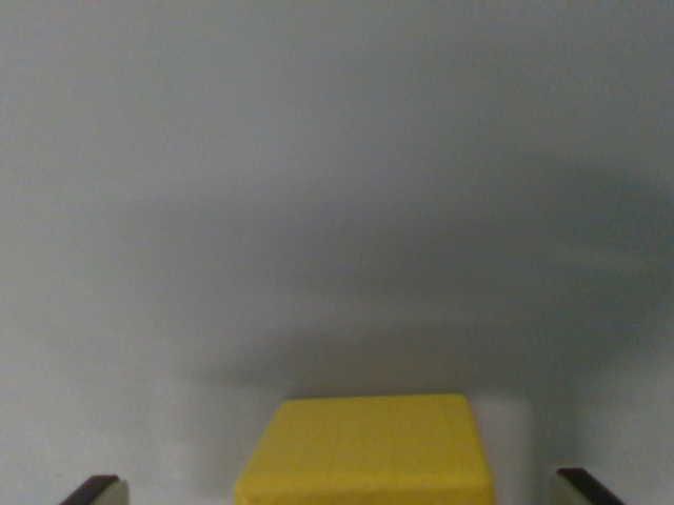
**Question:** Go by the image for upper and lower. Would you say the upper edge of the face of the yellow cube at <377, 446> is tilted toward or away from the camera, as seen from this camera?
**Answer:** Away.

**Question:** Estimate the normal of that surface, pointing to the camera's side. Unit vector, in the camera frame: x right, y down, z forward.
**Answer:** x=-0.08, y=-0.99, z=-0.14

